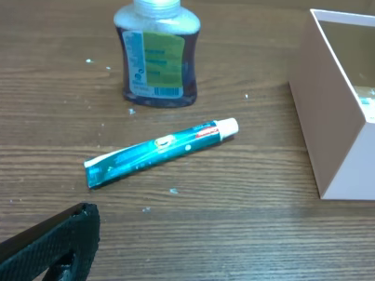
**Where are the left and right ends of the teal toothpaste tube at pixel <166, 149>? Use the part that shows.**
<85, 176> and <237, 124>

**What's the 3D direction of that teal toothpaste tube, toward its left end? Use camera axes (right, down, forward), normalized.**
(-0.93, 0.31, -0.19)

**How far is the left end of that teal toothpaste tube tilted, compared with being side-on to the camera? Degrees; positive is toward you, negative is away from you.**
7

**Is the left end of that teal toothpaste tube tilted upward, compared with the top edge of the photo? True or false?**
false

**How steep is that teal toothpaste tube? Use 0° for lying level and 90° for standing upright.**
4 degrees

